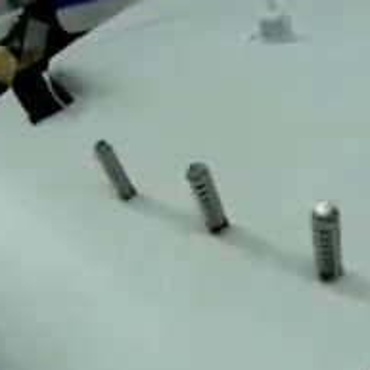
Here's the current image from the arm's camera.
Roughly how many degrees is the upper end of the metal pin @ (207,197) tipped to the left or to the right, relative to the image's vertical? 21° to the left.
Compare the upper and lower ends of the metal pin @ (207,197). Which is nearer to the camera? The upper end.
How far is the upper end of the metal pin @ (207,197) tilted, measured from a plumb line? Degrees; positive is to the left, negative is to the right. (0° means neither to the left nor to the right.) 0
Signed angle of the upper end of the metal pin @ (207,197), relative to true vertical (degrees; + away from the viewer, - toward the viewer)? 1
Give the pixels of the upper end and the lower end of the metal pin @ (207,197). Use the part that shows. (194,163) and (220,231)
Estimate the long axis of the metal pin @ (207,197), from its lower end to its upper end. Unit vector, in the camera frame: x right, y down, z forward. (-0.32, -0.74, -0.59)
